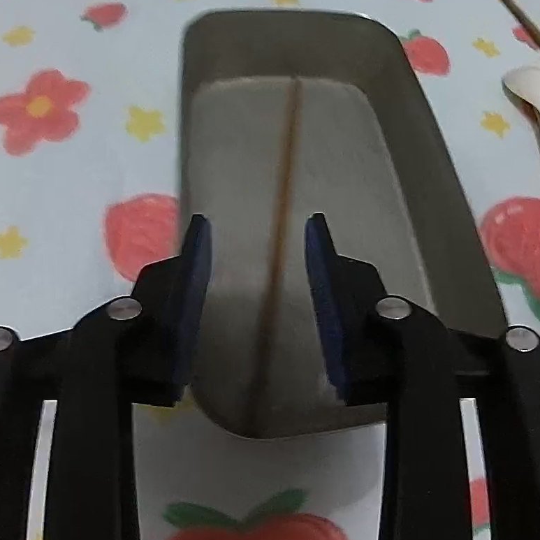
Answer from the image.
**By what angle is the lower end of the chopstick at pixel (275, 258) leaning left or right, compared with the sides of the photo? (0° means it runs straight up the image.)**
Left by 7°

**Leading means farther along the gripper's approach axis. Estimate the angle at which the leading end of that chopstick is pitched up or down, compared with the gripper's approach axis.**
Up by 34°

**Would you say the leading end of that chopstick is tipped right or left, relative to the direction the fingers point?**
Right

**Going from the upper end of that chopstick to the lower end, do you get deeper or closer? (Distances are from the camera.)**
Closer

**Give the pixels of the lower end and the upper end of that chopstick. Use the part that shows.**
(252, 435) and (295, 77)

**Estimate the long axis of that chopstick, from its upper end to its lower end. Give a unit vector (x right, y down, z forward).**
(-0.11, 0.93, -0.35)

